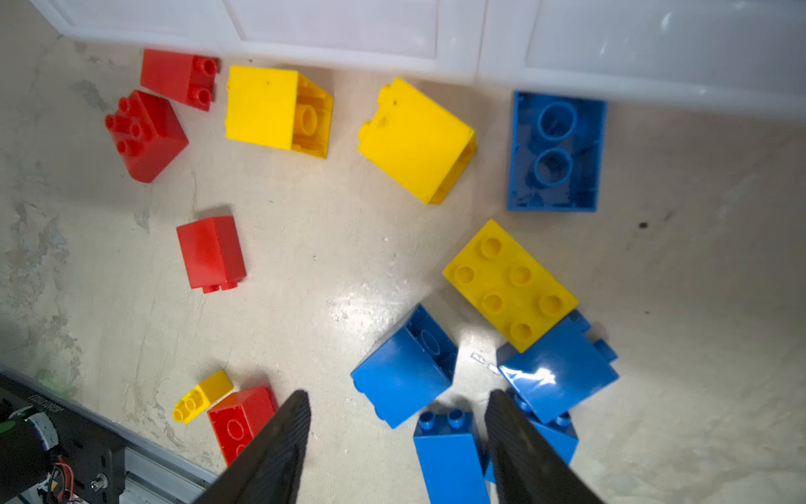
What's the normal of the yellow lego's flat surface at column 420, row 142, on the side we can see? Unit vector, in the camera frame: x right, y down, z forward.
[-0.28, 0.12, -0.95]
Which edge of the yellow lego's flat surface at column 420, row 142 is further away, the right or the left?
Left
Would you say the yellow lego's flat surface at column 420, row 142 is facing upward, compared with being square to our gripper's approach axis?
Yep
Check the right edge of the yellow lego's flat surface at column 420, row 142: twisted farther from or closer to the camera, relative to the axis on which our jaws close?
Closer
